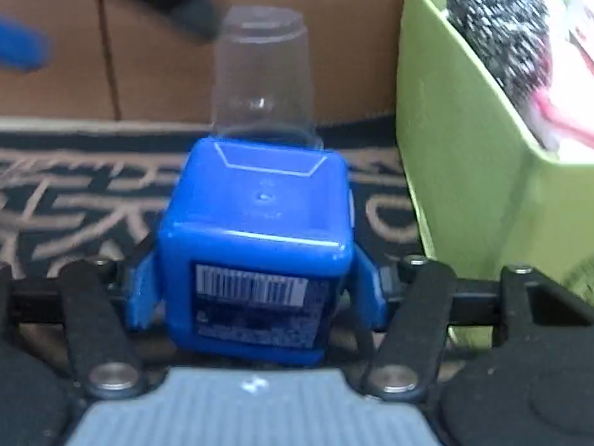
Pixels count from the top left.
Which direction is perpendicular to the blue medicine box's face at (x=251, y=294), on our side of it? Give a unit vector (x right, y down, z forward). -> x=-0.04, y=0.60, z=-0.80
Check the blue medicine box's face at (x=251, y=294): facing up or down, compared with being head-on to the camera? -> down
